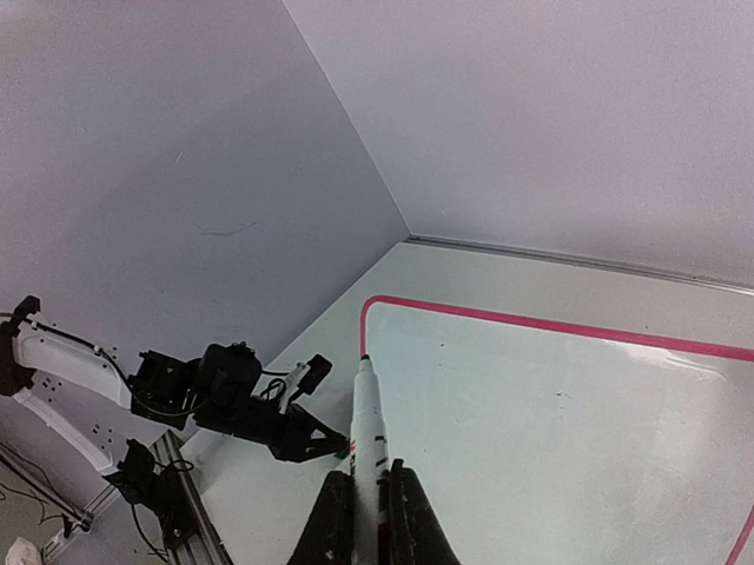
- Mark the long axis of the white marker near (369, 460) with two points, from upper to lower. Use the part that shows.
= (365, 356) and (373, 564)
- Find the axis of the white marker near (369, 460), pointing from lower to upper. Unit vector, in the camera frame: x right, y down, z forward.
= [-0.04, -0.38, 0.93]
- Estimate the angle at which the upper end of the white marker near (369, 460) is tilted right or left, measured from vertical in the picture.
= left by 2°
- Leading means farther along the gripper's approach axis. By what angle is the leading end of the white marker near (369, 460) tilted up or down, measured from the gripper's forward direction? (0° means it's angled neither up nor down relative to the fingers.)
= down by 4°
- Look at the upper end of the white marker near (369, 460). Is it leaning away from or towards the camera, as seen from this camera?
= away
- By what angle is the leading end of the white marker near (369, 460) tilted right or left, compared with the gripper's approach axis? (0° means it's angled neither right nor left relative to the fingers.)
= left by 1°
